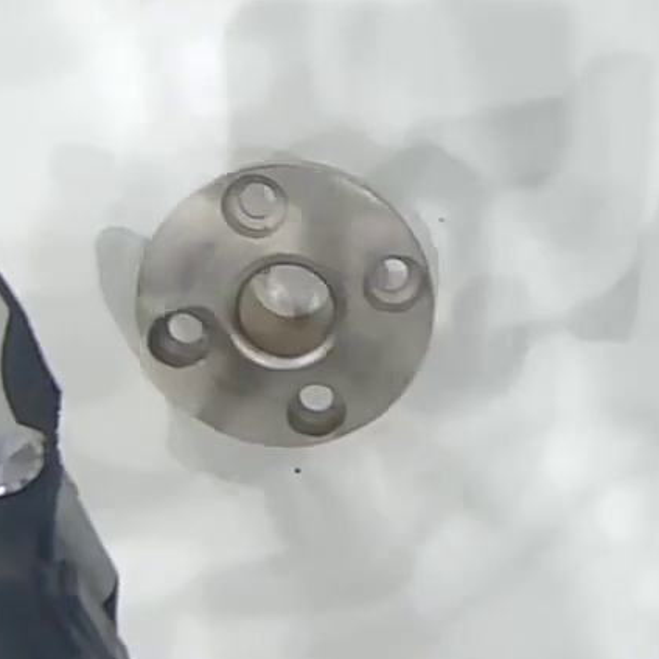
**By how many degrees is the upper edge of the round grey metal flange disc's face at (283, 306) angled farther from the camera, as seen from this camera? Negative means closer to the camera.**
-17

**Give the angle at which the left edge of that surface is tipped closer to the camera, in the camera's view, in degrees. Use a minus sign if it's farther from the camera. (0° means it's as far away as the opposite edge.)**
-6

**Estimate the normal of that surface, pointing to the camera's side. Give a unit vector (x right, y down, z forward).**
(-0.03, 0.32, -0.95)

